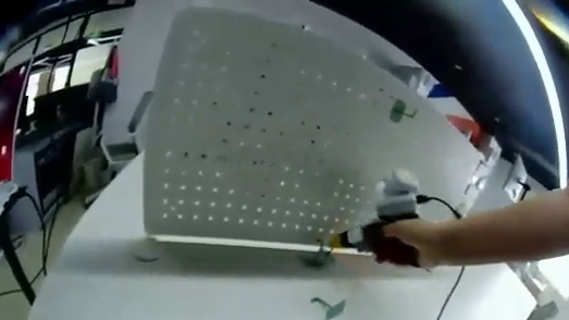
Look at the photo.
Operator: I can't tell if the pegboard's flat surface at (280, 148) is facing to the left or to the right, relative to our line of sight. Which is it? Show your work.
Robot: Normal (right, down, forward): (0.26, 0.30, -0.92)
Result: To the right.
